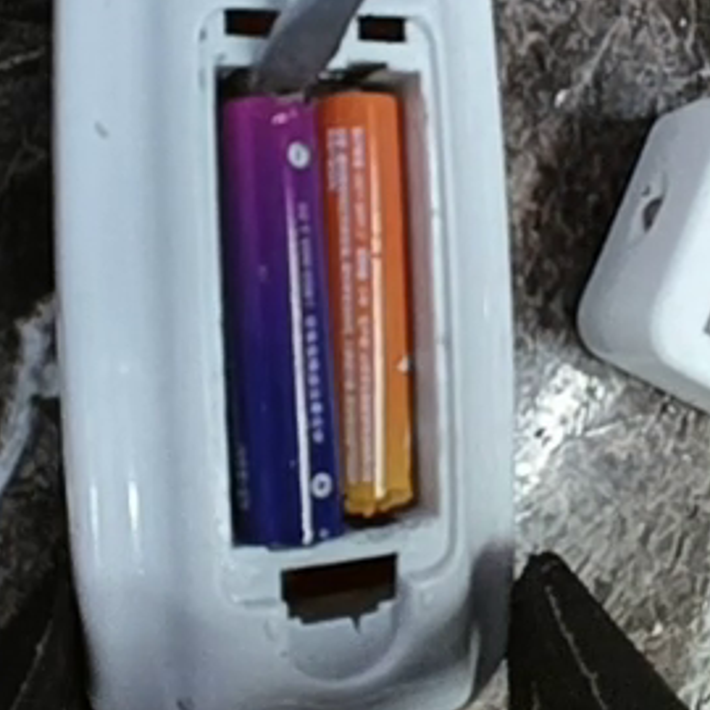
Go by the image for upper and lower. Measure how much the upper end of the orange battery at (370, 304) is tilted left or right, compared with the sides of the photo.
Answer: 2 deg left
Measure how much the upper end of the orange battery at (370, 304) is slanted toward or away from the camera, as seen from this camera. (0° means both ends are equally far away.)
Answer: 5 deg toward
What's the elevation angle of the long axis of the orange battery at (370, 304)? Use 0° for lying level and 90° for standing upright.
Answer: 2 deg
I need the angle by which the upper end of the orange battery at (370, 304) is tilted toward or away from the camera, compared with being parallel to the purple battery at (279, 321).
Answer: 1 deg toward
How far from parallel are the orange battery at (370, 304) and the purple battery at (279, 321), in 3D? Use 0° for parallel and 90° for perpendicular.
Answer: 1 deg
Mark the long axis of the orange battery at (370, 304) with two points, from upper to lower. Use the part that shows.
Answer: (360, 92) and (378, 516)
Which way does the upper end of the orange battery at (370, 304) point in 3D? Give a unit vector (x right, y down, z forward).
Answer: [-0.04, -0.99, -0.13]
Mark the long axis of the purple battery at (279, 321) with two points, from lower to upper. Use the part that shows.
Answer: (291, 546) and (268, 96)
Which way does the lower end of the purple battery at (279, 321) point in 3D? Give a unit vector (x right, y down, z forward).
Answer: [0.05, 0.99, 0.11]
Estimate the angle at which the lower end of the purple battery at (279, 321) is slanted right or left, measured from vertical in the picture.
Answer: 3 deg right
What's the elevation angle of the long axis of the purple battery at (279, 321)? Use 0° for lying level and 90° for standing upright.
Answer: 0 deg
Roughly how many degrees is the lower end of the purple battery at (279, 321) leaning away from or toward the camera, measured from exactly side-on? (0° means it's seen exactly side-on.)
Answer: 4 deg away
